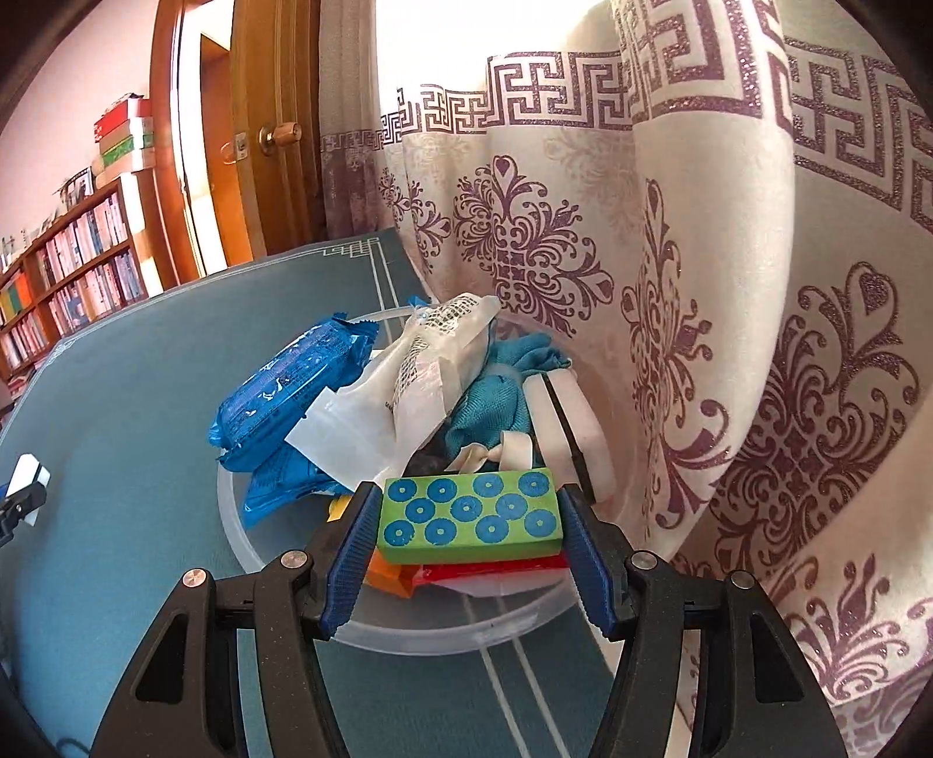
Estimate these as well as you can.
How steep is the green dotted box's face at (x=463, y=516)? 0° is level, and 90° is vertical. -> 9°.
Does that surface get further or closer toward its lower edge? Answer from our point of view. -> Closer.
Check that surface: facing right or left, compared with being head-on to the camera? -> Left.
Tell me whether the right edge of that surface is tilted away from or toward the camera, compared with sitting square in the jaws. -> Toward.
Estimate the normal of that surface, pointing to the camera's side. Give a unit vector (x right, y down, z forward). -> [-0.14, -0.69, -0.71]
